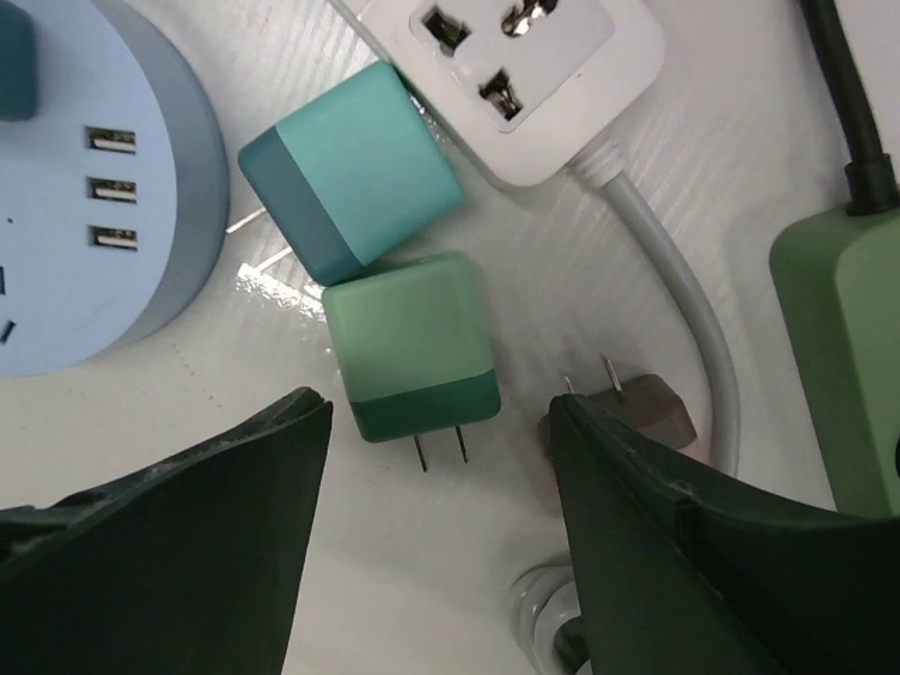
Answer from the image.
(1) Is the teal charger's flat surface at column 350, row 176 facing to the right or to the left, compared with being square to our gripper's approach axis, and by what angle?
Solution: 1 deg right
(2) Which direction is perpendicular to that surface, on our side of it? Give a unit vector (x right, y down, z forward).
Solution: (0.02, 0.24, -0.97)
